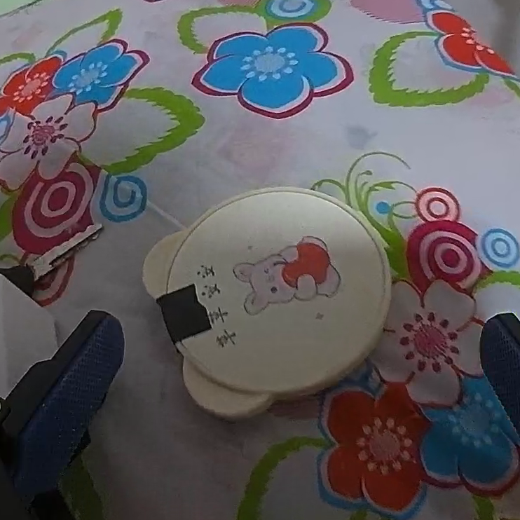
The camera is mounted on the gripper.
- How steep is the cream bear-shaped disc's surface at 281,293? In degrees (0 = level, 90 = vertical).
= 0 deg.
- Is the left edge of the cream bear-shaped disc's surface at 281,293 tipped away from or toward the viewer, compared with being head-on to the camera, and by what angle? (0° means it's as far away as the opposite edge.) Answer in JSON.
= {"direction": "away", "degrees": 8}
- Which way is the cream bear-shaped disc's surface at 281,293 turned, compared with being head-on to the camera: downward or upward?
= Up.
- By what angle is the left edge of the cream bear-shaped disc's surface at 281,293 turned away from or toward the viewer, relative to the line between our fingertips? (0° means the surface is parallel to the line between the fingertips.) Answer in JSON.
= {"direction": "away", "degrees": 5}
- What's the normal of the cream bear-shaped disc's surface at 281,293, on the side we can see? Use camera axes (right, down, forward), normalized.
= x=-0.17, y=-0.49, z=-0.86
